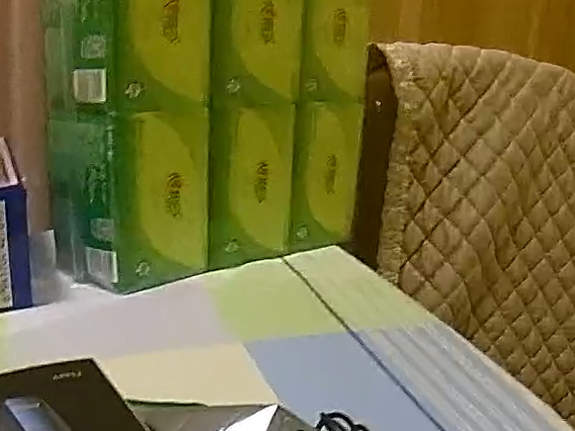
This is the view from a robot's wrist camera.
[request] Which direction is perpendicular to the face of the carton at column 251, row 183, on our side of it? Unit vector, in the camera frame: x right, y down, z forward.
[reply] [0.69, 0.21, -0.69]
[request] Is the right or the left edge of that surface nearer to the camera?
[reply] left
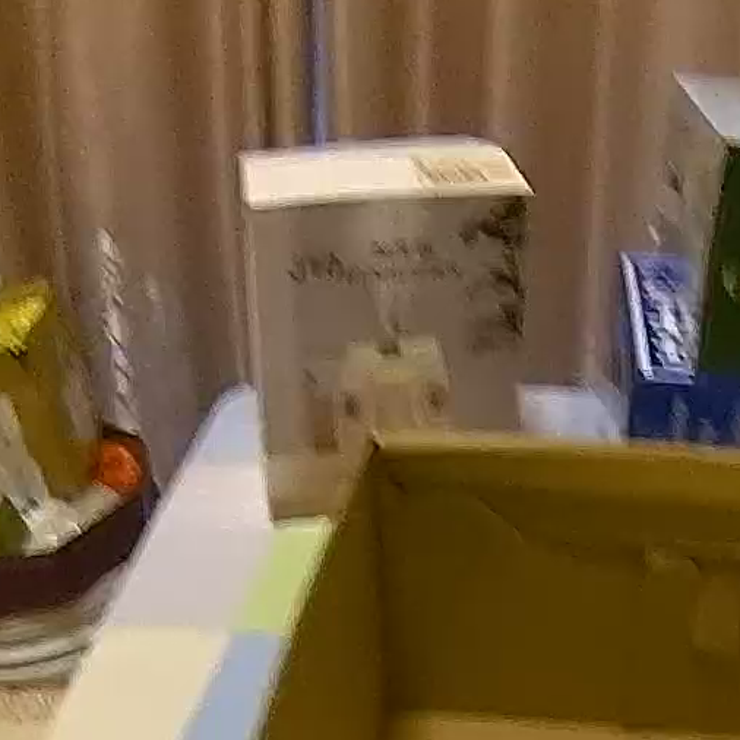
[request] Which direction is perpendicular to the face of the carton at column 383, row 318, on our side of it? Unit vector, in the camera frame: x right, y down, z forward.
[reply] [0.11, 0.37, -0.92]
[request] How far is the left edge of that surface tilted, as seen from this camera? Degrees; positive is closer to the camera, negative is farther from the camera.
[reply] 7
